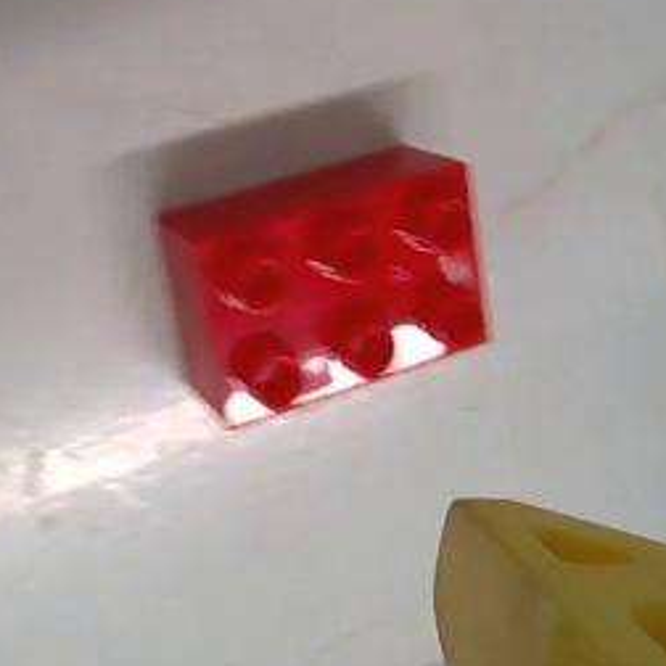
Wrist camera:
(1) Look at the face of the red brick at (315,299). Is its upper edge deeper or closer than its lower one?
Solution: closer
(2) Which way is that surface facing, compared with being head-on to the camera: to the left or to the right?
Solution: right
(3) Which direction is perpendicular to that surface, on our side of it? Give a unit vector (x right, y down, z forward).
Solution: [0.45, 0.24, -0.86]
